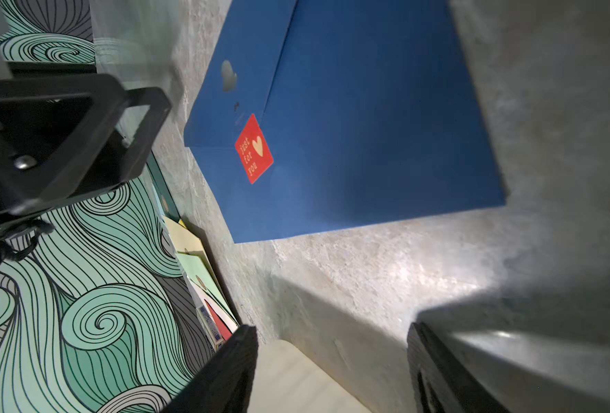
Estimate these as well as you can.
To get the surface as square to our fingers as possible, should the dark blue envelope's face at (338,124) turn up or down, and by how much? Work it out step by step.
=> Normal (right, down, forward): [-0.72, 0.37, -0.58]
Fingers: [0.10, -0.45, 0.89]
Result: turn it 3° up
